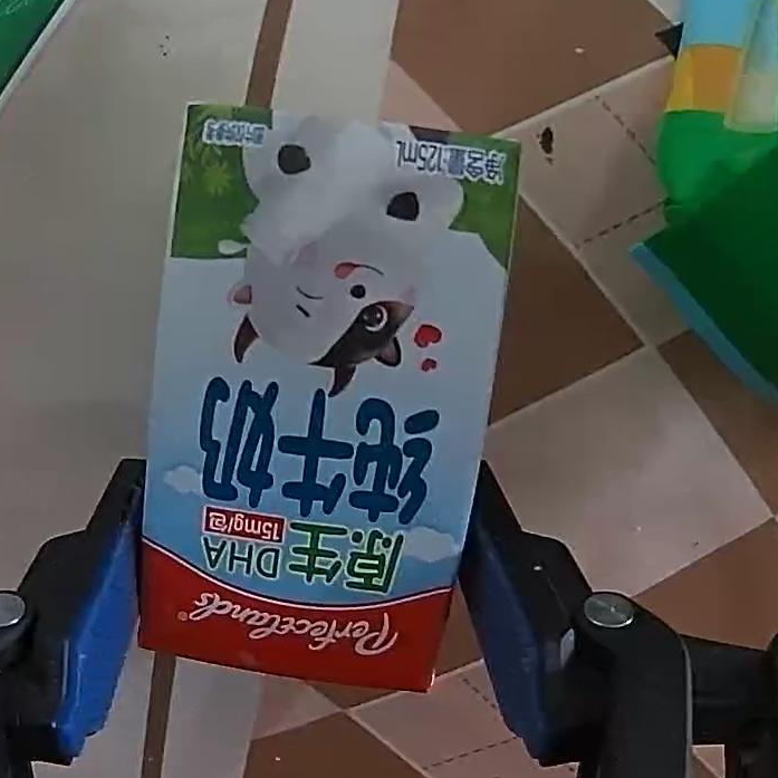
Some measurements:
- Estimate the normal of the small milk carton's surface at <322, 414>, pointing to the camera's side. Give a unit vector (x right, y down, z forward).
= (0.05, 0.20, -0.98)
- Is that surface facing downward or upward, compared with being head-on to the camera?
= Down
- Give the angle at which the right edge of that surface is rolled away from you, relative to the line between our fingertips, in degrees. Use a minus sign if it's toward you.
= -5
